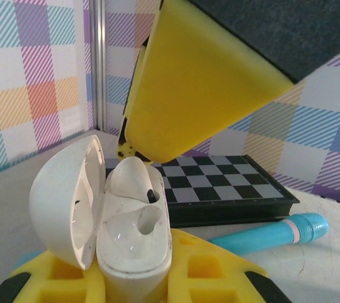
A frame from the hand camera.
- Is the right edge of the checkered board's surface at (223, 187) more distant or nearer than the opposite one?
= more distant
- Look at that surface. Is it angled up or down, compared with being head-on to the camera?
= up
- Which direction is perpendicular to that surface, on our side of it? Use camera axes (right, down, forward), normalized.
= [0.10, -0.89, -0.44]
